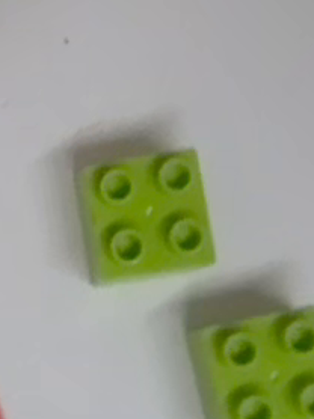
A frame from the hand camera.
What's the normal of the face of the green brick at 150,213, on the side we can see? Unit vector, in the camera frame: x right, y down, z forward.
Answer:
[0.29, -0.15, -0.95]
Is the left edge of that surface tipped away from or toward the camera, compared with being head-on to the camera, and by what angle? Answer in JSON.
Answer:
{"direction": "toward", "degrees": 17}
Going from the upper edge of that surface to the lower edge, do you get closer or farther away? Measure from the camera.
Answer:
Closer.
